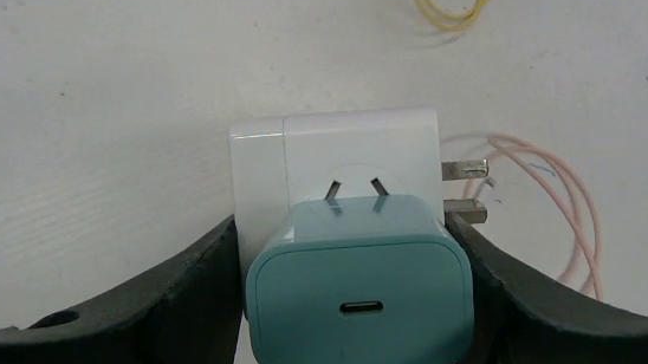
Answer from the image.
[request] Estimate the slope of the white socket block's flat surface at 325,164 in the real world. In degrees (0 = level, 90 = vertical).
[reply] 11 degrees
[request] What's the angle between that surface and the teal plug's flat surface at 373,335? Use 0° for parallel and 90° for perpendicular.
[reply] 14 degrees
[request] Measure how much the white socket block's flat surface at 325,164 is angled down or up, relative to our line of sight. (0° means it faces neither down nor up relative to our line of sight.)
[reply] up by 6 degrees
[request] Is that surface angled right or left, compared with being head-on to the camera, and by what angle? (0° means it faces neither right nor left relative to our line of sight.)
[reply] left by 1 degree
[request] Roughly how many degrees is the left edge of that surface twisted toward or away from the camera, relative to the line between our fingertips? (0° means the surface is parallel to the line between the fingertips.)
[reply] toward the camera by 4 degrees
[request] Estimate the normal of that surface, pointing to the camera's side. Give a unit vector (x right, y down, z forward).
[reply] (-0.02, -0.07, -1.00)
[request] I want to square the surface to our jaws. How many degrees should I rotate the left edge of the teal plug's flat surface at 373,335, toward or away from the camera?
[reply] turn it away from the camera by 1 degree
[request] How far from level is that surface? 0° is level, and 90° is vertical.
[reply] 20 degrees
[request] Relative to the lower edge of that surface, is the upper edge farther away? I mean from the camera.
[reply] nope
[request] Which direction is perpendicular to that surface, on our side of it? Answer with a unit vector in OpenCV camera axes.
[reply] (-0.08, 0.16, -0.98)
